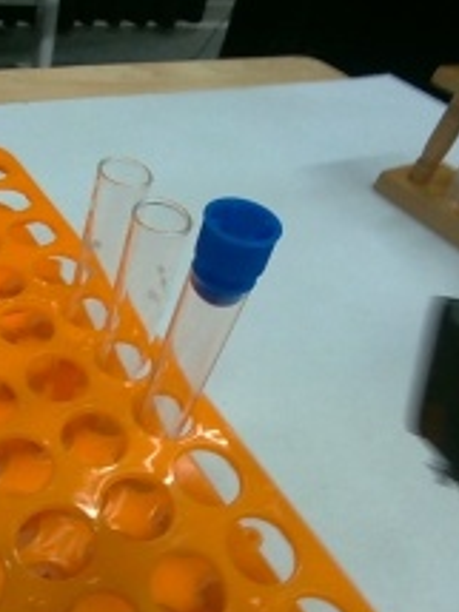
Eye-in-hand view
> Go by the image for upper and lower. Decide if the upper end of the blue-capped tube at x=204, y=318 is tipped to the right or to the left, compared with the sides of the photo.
right
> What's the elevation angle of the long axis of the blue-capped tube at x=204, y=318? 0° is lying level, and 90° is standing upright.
85 degrees
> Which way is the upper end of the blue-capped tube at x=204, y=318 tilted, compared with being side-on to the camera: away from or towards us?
towards
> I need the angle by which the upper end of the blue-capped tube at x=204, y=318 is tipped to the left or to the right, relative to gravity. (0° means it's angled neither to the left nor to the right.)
1 degree right
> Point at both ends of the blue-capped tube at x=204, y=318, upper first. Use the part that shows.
x=253, y=202 and x=156, y=433
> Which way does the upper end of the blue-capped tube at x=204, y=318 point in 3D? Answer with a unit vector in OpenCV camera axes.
(0.30, -0.67, -0.68)
